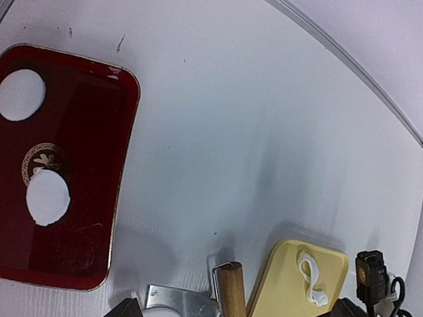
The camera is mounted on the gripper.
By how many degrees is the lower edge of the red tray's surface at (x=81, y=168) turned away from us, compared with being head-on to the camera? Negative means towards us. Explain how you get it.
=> Normal (right, down, forward): (0.44, -0.05, -0.90)
Result: -1
